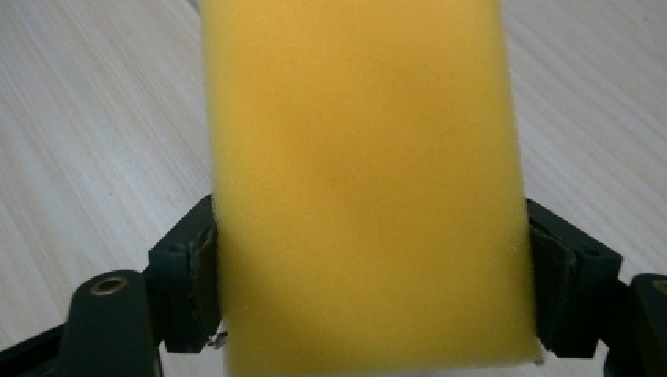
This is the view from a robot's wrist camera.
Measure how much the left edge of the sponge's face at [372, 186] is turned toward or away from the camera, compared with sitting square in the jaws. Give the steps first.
Normal (right, down, forward): x=0.01, y=-0.03, z=-1.00
Line between the fingertips: x=1.00, y=0.01, z=0.01
Result: 0°.

